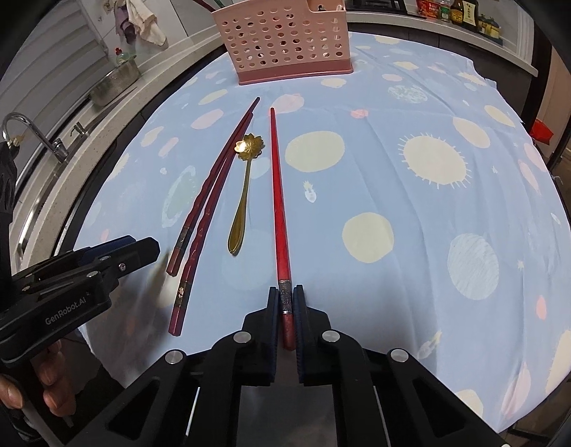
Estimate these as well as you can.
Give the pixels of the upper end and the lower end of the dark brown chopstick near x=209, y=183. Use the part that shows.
x=259, y=97 and x=170, y=275
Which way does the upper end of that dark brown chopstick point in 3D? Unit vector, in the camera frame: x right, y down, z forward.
x=0.22, y=-0.86, z=0.47
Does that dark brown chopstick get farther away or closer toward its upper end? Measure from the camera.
farther away
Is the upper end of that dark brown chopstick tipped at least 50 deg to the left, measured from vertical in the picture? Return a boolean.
false
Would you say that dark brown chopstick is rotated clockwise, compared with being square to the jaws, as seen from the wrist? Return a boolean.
true
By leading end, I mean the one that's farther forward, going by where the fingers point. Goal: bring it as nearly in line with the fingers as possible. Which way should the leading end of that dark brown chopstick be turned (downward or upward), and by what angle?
turn it downward by 51 deg
